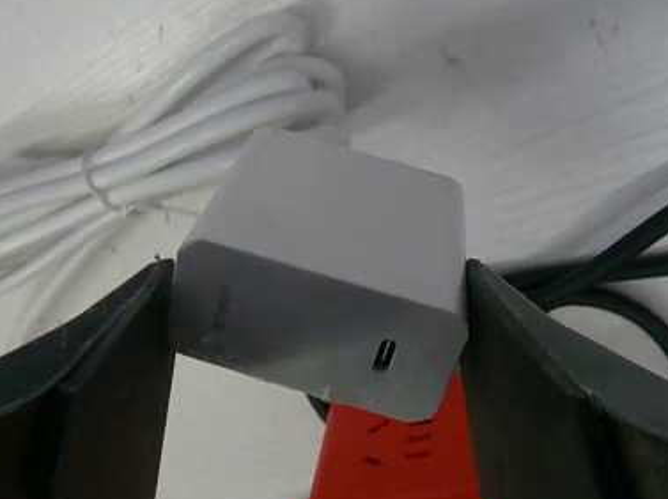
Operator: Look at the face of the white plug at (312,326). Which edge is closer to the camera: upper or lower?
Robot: the upper edge
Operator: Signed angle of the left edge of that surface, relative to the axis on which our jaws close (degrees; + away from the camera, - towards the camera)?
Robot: 7
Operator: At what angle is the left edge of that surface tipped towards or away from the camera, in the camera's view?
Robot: away from the camera by 9 degrees
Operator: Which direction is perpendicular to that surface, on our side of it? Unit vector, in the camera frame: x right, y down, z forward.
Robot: [-0.11, 0.48, -0.87]
